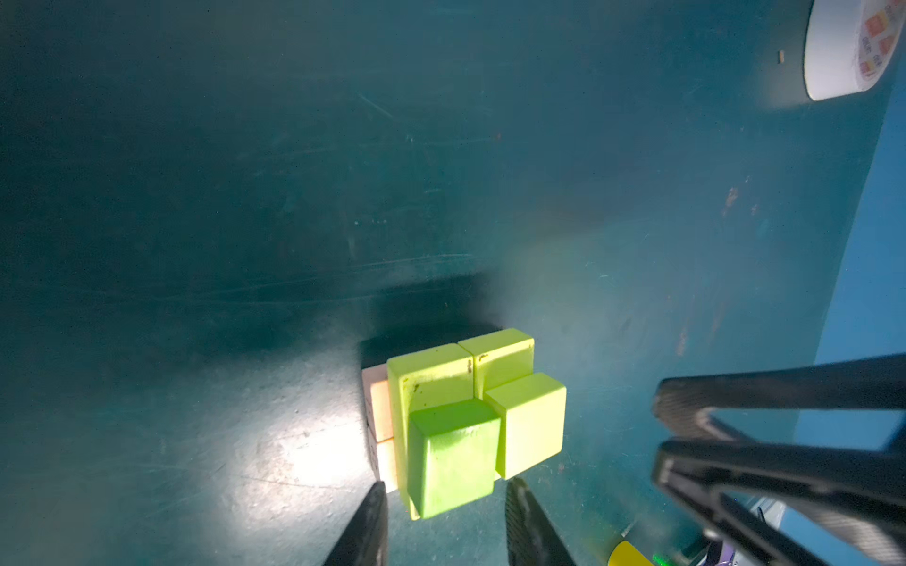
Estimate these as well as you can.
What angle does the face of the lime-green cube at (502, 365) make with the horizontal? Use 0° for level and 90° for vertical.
8 degrees
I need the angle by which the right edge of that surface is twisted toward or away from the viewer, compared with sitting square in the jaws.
27 degrees away from the viewer
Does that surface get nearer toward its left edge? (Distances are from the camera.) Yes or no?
yes
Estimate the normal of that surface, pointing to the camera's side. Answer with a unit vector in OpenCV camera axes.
x=0.48, y=0.04, z=-0.88
